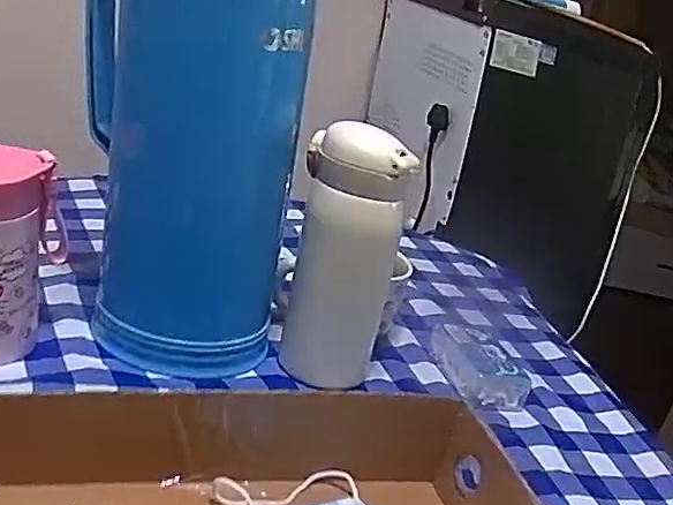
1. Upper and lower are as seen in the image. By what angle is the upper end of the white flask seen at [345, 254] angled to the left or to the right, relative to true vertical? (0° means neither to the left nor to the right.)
3 degrees to the left.
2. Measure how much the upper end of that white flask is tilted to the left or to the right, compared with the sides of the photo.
9 degrees to the right.
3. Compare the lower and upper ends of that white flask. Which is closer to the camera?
The upper end.
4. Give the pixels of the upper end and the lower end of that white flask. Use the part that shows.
[364, 122] and [322, 387]
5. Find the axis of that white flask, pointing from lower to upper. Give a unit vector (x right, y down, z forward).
[0.17, -0.93, -0.34]
